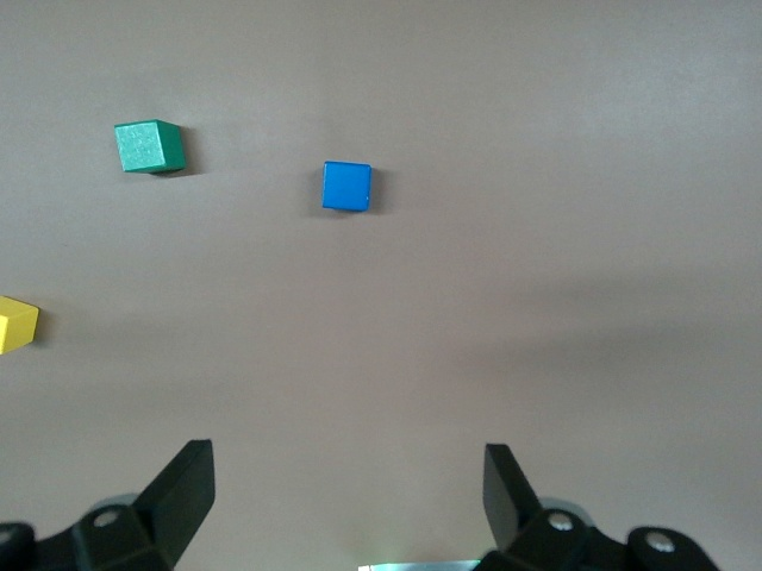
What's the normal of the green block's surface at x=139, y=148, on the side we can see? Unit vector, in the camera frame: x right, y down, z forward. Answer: (-0.03, 0.16, -0.99)
